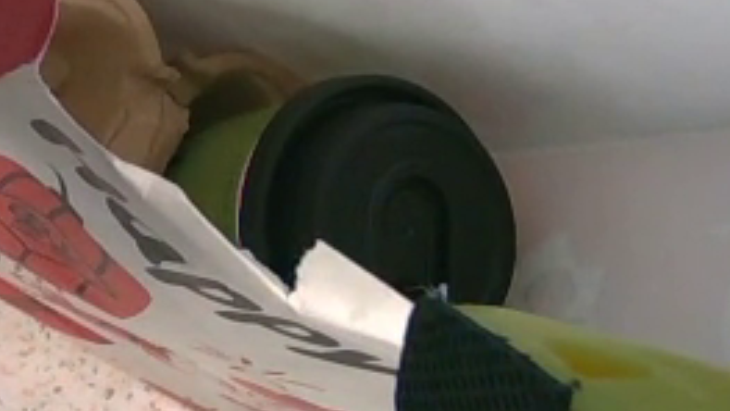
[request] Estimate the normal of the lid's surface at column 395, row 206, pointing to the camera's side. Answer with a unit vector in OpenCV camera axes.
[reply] [0.63, 0.06, -0.77]
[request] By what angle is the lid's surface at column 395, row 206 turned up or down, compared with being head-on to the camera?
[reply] 4 degrees down
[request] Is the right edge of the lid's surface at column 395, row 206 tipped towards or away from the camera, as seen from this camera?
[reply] away
